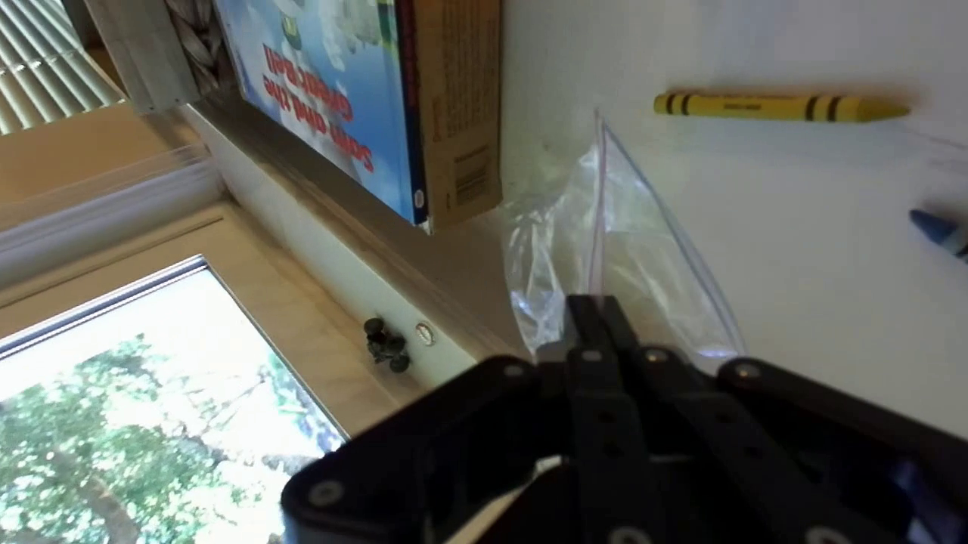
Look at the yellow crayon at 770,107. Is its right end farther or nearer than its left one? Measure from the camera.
Nearer

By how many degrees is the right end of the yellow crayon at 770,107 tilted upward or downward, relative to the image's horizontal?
Downward by 2°

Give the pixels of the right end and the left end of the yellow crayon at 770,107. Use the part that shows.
908,112 and 653,103

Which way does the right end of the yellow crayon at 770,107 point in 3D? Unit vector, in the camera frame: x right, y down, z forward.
x=0.66, y=0.24, z=-0.71

